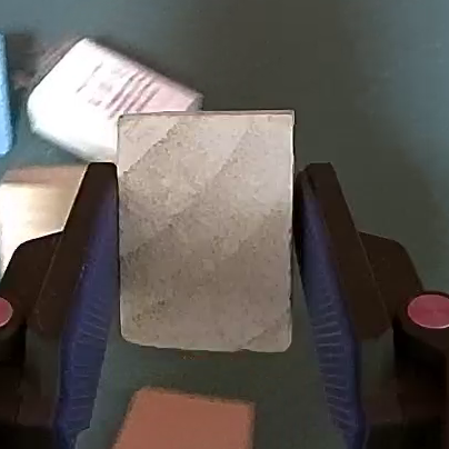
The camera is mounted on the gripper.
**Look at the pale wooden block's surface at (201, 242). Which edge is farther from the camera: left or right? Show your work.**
Normal (right, down, forward): (-0.11, 0.29, -0.95)
Result: The left edge

